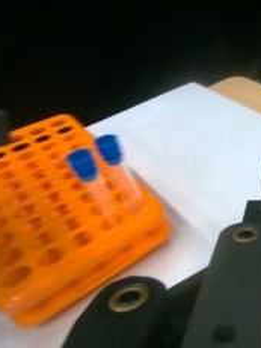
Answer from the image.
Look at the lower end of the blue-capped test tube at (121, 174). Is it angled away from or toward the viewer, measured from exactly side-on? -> Away.
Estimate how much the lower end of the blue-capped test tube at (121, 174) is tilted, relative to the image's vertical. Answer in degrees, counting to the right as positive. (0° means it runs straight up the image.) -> 25
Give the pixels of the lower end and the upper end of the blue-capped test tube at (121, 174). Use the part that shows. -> (138, 212) and (103, 135)
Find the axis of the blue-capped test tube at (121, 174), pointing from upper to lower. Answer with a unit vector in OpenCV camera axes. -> [0.28, 0.71, 0.65]
